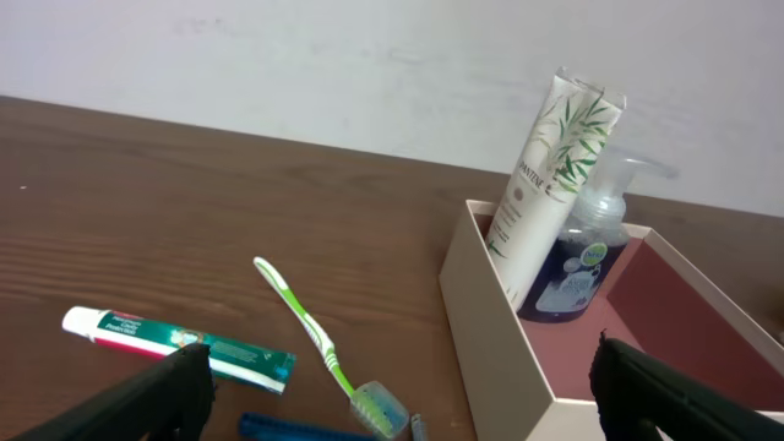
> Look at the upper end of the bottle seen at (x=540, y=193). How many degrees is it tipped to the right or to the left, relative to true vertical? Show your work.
Ends: upper (x=592, y=76); lower (x=493, y=298)
Axis, lower to upper (right, down, forward): (0.23, -0.86, -0.45)
Up: (0.20, -0.82, -0.53)
Result: 1° left
